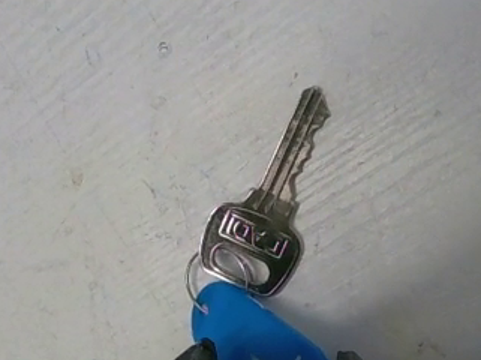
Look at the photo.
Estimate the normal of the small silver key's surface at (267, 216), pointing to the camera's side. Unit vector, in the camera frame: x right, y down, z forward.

[-0.33, -0.07, -0.94]

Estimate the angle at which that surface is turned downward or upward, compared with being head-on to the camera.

1 deg up

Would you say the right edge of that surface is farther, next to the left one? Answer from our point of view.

no

